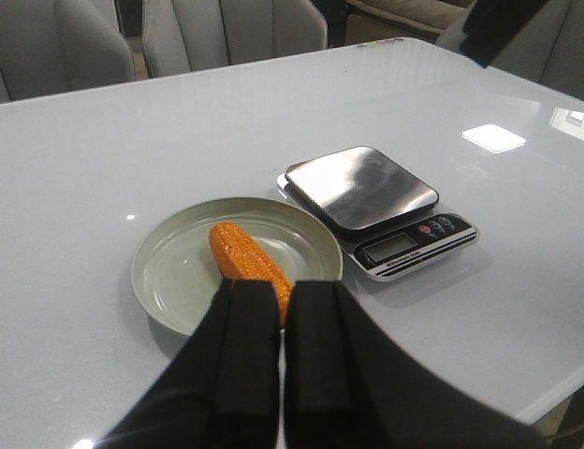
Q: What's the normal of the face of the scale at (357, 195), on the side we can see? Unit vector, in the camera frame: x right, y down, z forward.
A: (0.04, -0.78, -0.62)
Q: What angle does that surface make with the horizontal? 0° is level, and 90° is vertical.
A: 1 deg
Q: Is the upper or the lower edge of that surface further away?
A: upper
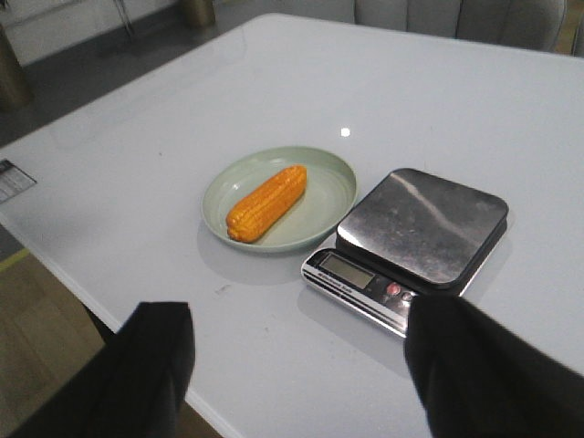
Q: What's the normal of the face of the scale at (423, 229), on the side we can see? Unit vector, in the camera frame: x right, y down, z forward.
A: (-0.14, -0.73, -0.66)
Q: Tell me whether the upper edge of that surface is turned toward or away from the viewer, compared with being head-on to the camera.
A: away
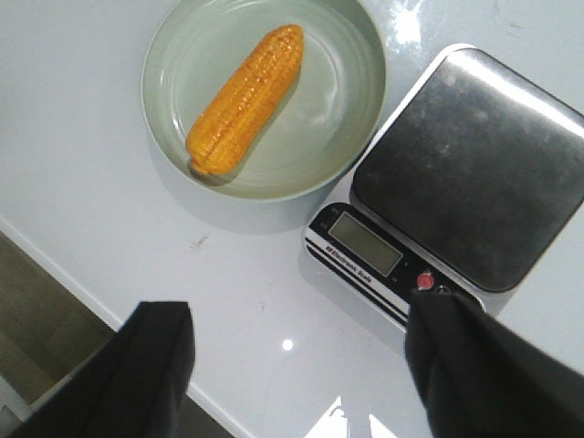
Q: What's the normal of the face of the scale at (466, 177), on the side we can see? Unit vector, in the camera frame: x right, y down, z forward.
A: (-0.10, -0.09, -0.99)
